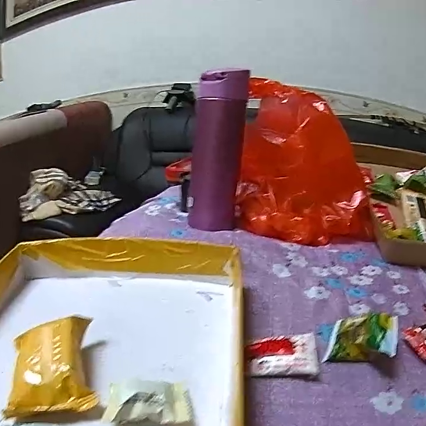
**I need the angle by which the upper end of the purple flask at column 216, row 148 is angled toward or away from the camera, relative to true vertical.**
Away by 8°.

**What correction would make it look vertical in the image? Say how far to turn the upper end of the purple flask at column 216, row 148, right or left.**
Turn it left by 4°.

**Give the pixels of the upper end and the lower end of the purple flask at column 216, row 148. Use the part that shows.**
column 221, row 67 and column 211, row 231

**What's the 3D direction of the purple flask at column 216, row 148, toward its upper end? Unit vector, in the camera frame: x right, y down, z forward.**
[0.05, -0.97, -0.22]

